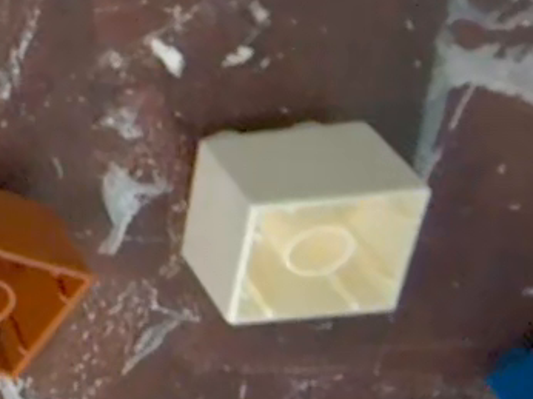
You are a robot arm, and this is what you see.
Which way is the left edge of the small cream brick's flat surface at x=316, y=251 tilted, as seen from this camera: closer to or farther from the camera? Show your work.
Normal (right, down, forward): [0.44, 0.64, -0.63]
Result: Closer

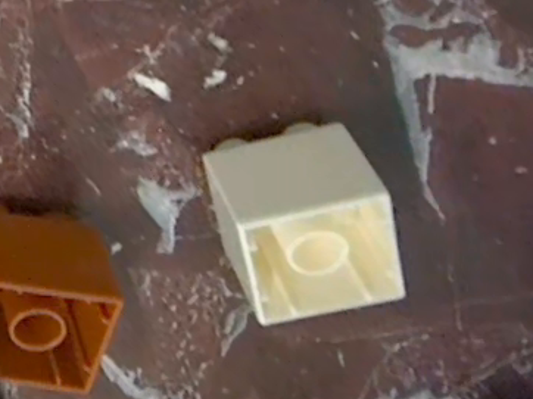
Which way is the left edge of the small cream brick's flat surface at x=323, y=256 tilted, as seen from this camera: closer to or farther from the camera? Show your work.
Normal (right, down, forward): [0.29, 0.69, -0.66]
Result: Closer

